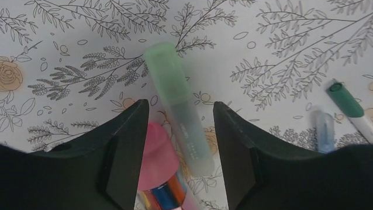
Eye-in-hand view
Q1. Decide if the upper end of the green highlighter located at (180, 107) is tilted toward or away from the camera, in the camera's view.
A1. Toward the camera.

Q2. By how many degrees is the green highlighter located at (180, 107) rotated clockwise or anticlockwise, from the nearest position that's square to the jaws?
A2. 22° anticlockwise.

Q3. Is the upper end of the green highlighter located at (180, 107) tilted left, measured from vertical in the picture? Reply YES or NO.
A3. YES

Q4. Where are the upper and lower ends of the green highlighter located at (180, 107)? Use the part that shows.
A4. (157, 44) and (206, 175)

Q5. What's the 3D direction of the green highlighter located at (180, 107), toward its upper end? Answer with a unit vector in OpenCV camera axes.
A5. x=-0.31, y=-0.86, z=-0.40

